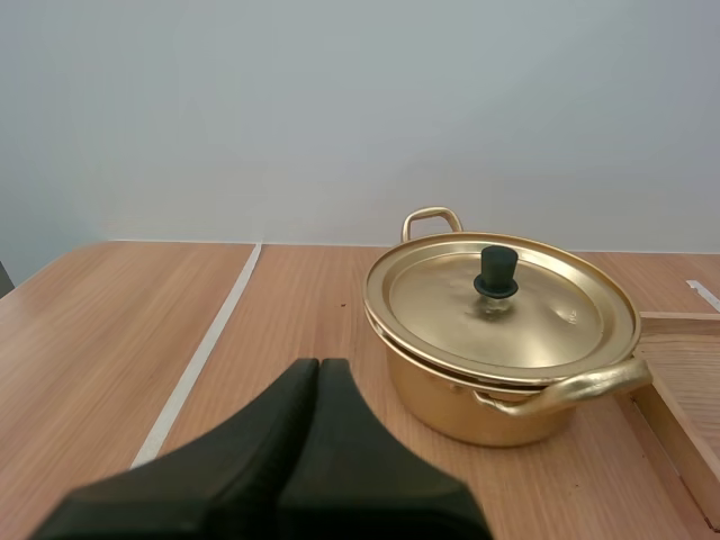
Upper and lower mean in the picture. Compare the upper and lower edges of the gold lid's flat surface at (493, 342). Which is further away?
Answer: upper
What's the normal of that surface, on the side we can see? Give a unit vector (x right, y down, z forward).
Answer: [-0.01, -0.86, -0.50]
